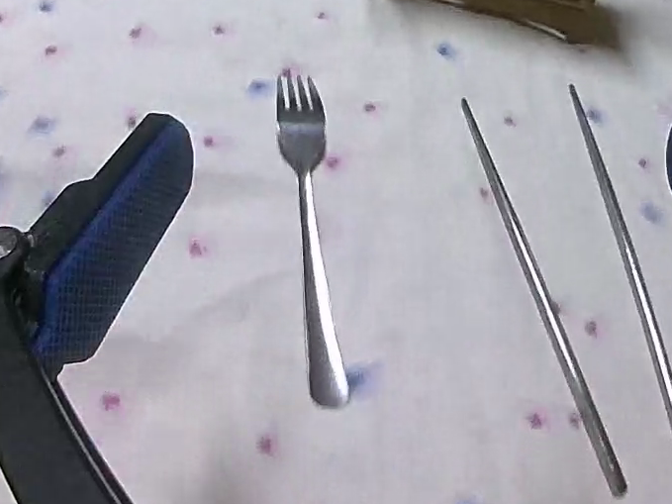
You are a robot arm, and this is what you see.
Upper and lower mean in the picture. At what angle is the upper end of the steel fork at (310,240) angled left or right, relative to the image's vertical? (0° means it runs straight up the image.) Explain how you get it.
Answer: Ends: upper (297,69); lower (332,408)
Result: left by 6 degrees
